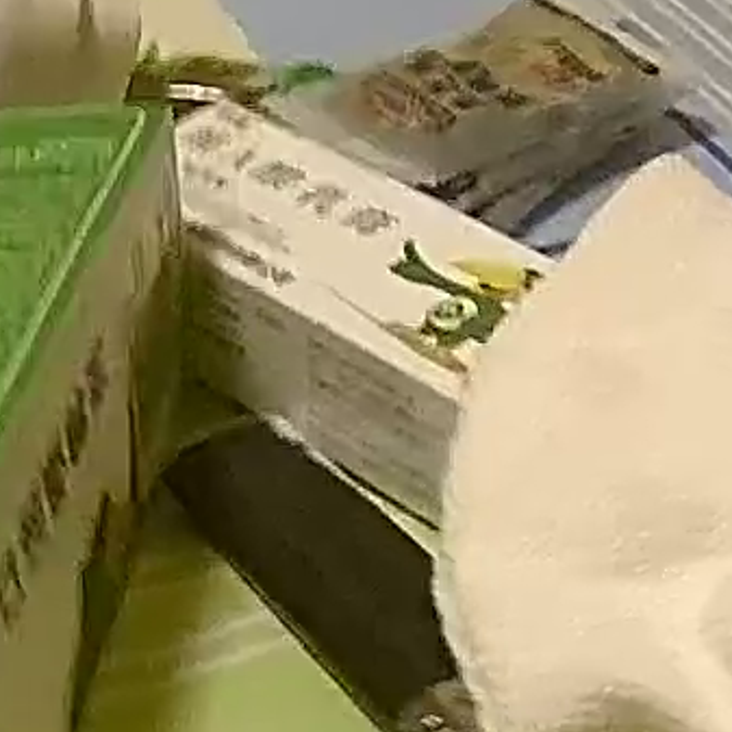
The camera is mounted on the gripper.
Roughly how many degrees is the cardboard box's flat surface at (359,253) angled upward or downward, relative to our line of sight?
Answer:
up by 56°
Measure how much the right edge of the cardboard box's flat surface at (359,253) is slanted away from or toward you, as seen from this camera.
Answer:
toward by 1°
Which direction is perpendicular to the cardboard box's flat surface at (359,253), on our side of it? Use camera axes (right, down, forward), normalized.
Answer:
(-0.01, -0.79, -0.61)
